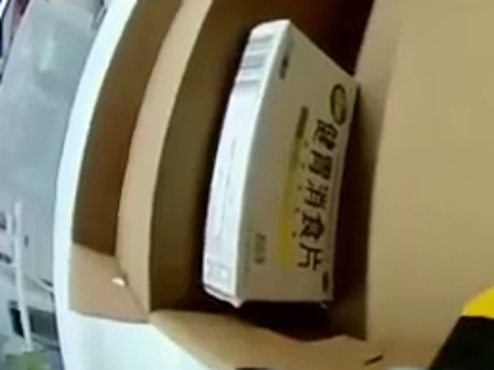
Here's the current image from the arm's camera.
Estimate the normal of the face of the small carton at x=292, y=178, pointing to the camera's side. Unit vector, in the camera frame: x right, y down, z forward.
[0.62, 0.06, -0.79]
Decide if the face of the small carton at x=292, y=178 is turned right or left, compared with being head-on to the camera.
Right.
